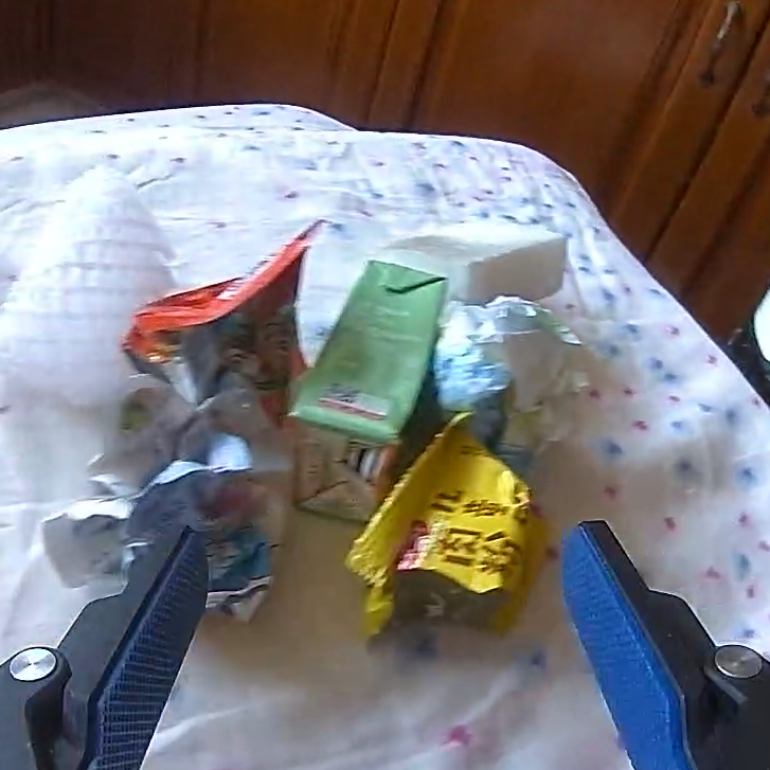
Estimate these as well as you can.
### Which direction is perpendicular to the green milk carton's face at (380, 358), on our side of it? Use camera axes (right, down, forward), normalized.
[0.11, -0.70, -0.71]

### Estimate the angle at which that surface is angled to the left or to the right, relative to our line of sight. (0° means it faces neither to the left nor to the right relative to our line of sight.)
9° to the right

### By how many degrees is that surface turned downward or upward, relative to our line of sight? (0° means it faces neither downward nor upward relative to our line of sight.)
47° upward

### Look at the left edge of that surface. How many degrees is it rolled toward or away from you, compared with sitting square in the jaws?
6° toward me

